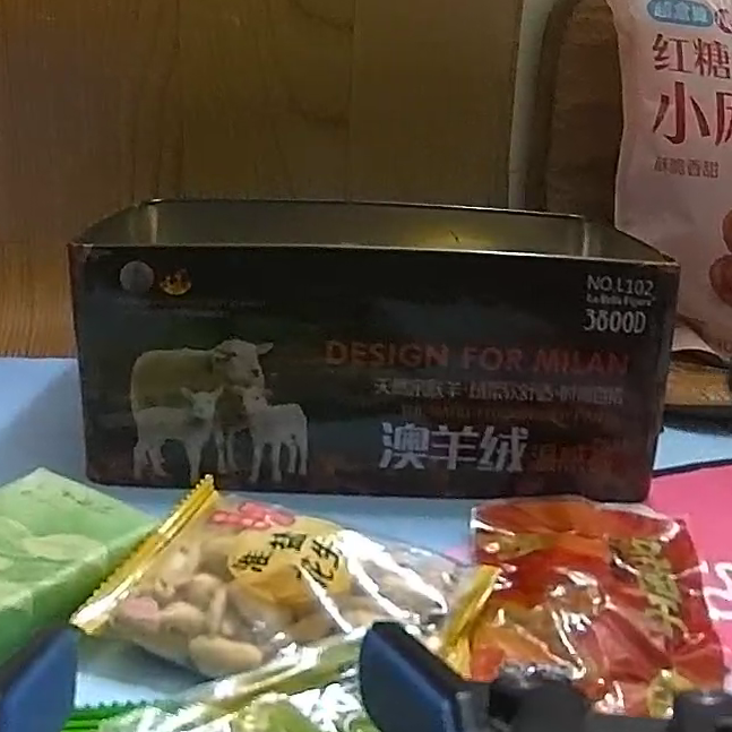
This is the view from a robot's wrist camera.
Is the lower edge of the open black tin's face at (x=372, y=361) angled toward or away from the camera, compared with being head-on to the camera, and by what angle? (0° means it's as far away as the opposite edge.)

away by 18 degrees

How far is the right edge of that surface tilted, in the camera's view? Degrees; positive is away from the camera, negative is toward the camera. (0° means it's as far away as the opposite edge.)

2

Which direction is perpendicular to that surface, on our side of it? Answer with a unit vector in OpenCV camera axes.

(0.03, 0.31, -0.95)

